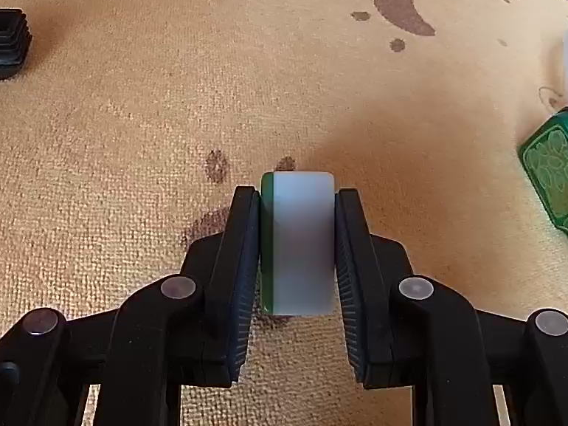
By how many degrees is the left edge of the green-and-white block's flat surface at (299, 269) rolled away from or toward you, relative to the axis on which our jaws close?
2 deg toward
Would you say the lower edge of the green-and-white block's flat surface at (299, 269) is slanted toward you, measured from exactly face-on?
no
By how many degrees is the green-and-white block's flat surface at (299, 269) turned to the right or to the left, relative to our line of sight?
3 deg right
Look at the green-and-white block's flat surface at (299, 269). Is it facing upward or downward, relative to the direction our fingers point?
up
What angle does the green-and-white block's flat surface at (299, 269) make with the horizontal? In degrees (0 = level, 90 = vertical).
46 deg
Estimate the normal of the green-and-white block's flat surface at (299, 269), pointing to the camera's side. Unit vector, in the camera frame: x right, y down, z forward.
(0.02, 0.28, -0.96)
